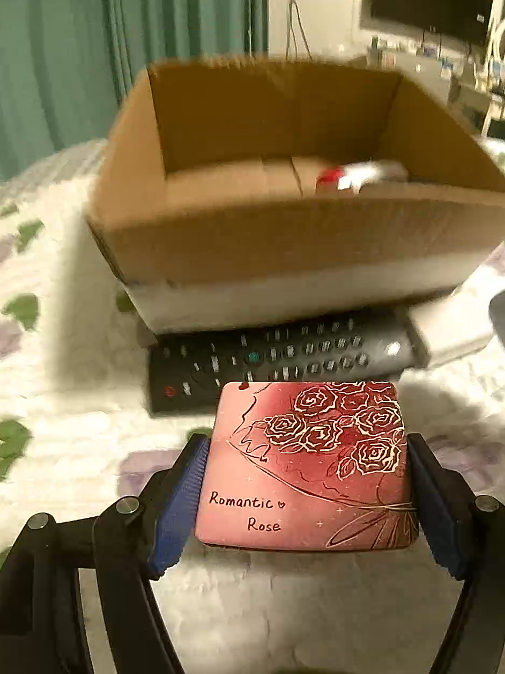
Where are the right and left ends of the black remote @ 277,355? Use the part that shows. 410,333 and 144,378
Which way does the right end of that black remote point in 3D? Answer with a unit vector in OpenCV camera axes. x=0.99, y=-0.16, z=0.03
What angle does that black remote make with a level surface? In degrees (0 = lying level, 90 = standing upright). 2 degrees
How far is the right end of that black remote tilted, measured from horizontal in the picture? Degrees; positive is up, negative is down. 10
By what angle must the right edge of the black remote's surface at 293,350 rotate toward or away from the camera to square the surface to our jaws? Turn it toward the camera by 4 degrees
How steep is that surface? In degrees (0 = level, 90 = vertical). 6 degrees
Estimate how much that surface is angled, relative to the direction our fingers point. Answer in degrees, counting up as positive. 44
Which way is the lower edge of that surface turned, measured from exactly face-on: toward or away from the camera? Toward
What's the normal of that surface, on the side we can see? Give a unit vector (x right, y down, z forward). x=-0.05, y=-0.52, z=-0.85
